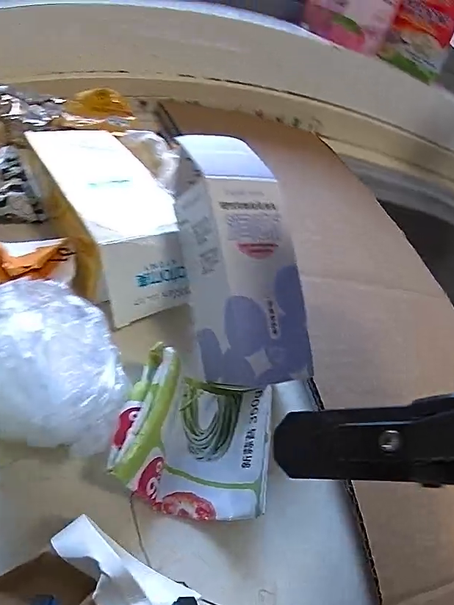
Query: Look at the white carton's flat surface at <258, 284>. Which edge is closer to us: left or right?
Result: left
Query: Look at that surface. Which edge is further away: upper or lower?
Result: upper
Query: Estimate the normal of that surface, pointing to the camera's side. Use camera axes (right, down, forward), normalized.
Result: [0.48, -0.11, -0.87]
